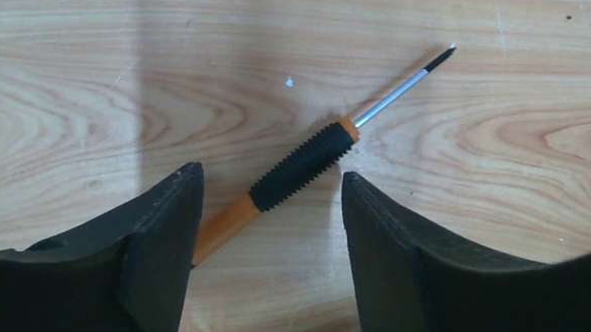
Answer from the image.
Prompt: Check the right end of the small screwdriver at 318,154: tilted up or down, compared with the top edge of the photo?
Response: Up.

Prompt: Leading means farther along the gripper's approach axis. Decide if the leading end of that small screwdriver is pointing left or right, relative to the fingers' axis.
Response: Right.

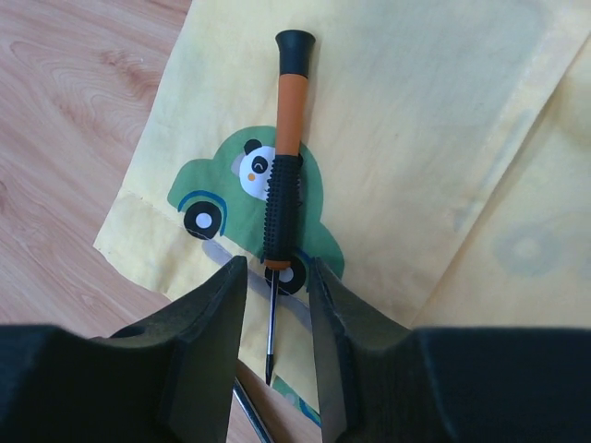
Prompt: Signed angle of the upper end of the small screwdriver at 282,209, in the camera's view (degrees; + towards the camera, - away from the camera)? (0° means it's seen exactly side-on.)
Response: 5

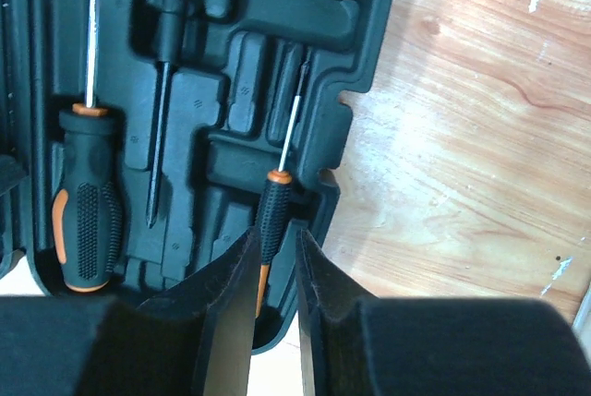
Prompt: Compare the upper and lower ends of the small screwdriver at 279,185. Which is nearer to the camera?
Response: The upper end.

